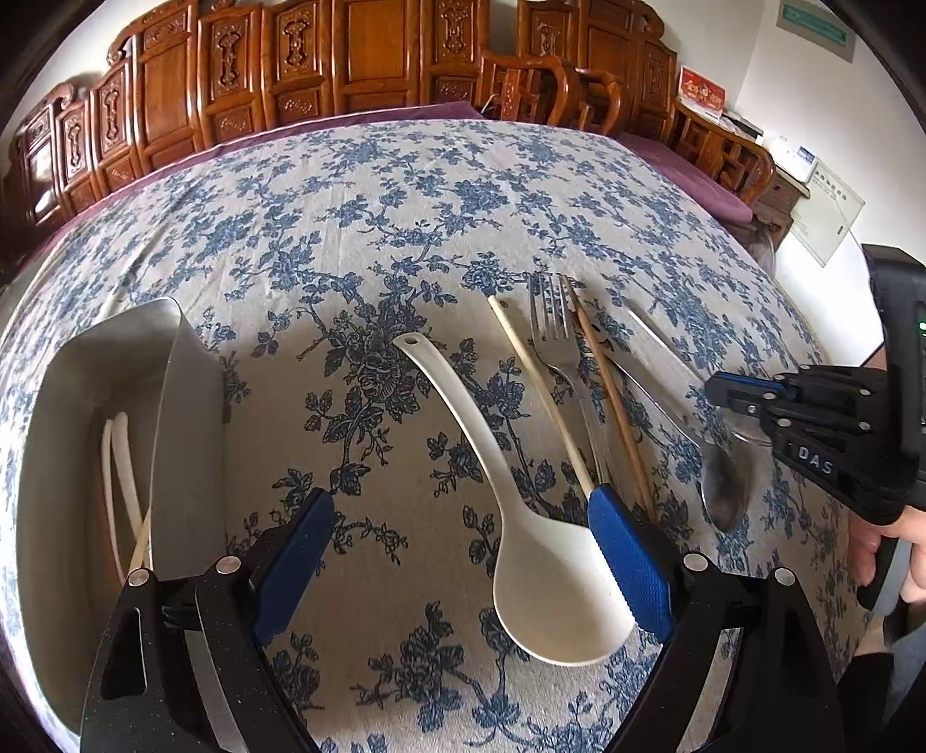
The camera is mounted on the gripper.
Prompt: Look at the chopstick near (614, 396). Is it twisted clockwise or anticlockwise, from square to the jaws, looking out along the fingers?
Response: Anticlockwise

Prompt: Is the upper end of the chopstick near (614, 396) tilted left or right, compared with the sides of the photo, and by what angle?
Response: 20° left

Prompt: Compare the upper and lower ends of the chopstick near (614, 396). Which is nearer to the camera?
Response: Lower

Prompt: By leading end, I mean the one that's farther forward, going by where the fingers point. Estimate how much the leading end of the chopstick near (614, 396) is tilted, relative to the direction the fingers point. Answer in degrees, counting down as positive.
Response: -46

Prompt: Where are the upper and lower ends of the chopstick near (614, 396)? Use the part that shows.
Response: (563, 274) and (652, 523)

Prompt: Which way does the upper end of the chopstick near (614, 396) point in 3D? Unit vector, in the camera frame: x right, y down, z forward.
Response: [-0.14, -0.84, 0.52]

